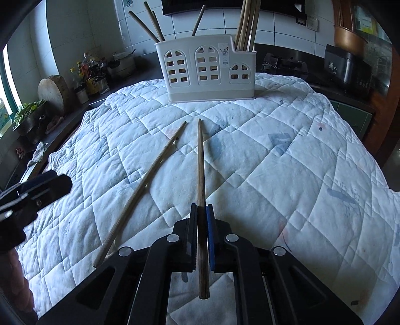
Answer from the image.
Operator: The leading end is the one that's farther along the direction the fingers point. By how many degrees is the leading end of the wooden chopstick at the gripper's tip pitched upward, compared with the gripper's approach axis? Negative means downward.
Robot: 29
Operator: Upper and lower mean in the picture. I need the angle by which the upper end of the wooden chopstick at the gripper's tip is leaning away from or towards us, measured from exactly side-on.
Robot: 47 degrees away from us
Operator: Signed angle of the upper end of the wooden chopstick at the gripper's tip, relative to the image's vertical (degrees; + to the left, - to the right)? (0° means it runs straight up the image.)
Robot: 1
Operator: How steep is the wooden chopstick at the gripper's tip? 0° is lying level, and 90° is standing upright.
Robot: 6 degrees
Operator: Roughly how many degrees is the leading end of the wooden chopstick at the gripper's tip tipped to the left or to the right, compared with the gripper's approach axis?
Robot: 1 degree to the left
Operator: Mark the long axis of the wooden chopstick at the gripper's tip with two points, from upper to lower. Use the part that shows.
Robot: 199,118 and 203,299
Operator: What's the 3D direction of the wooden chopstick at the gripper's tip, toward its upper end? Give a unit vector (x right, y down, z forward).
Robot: x=-0.01, y=-0.65, z=0.76
